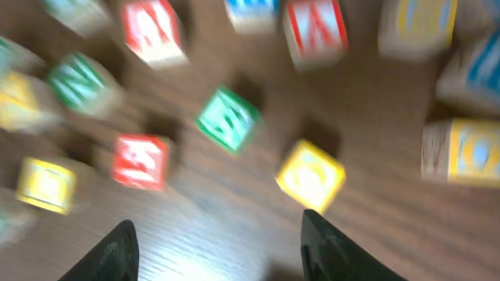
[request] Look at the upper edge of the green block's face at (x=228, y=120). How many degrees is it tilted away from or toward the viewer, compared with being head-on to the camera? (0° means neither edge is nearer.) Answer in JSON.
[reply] {"direction": "away", "degrees": 6}
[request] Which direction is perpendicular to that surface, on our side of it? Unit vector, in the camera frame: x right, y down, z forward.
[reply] x=-0.03, y=-0.03, z=-1.00
